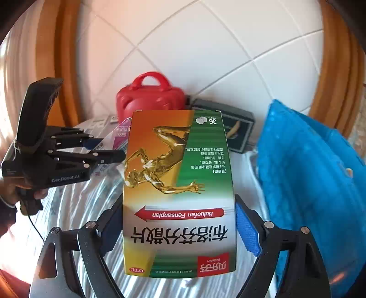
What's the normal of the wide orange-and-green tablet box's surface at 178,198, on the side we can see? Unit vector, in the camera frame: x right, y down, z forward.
[0.05, -0.44, -0.90]
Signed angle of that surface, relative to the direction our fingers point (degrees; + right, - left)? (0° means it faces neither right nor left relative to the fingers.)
2
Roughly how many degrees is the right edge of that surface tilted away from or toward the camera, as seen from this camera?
1 deg away from the camera
